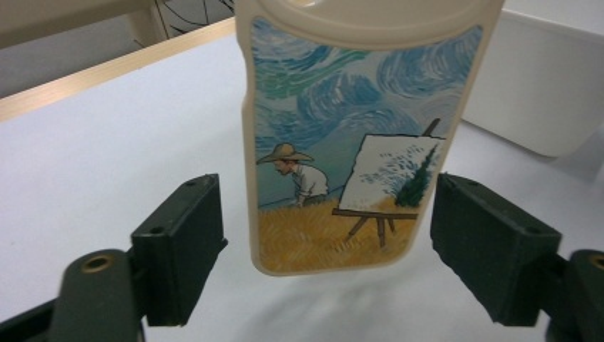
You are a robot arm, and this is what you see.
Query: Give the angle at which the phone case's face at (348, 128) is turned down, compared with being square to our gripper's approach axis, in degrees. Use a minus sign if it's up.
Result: 14
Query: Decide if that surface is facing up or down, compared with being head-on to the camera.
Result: Down.
